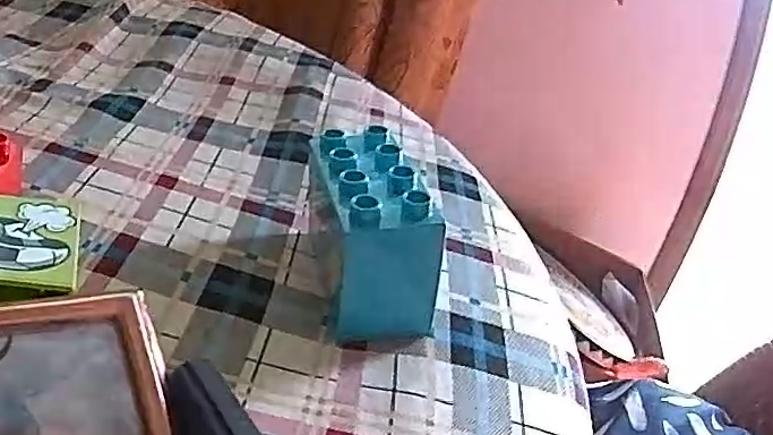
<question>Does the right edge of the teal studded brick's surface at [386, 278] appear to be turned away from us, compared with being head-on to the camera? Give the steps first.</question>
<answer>Normal (right, down, forward): (0.27, 0.44, -0.86)
Result: Yep</answer>
